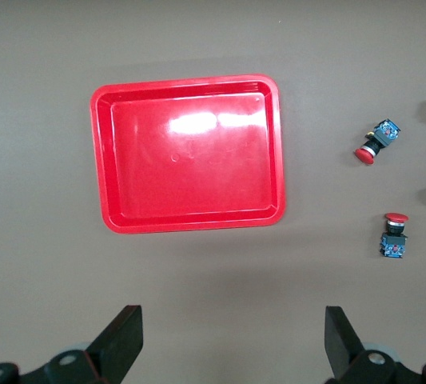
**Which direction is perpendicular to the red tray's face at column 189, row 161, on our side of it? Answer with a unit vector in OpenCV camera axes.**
(-0.14, 0.09, -0.99)

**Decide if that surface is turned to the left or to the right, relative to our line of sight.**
to the left

